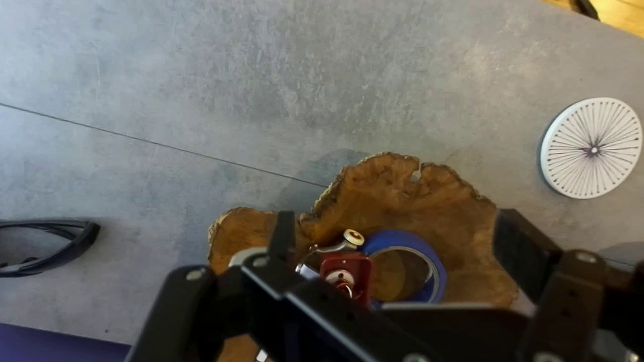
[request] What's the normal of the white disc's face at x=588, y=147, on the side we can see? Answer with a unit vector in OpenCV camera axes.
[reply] [0.06, 0.26, -0.96]
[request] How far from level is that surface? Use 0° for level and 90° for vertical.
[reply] 1°
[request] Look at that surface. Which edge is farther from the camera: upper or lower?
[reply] The lower edge
